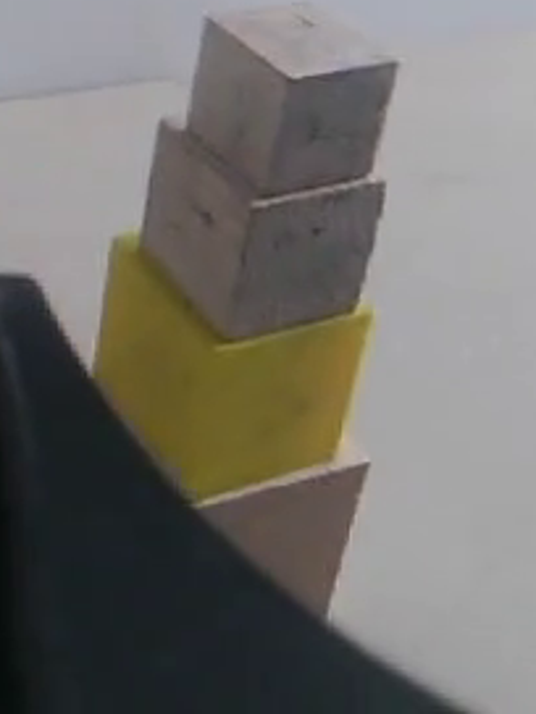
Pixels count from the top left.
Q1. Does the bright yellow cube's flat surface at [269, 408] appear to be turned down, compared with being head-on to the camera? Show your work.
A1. Normal (right, down, forward): [0.46, 0.64, -0.62]
Result: yes

